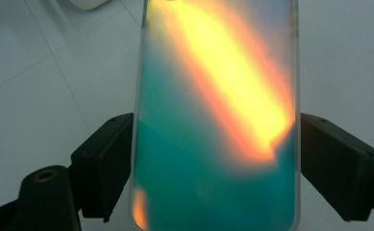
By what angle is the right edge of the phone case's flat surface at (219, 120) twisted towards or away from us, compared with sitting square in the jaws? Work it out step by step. Normal (right, down, forward): x=-0.02, y=-0.12, z=-0.99
Line between the fingertips: x=1.00, y=0.01, z=-0.03
Result: 0 deg
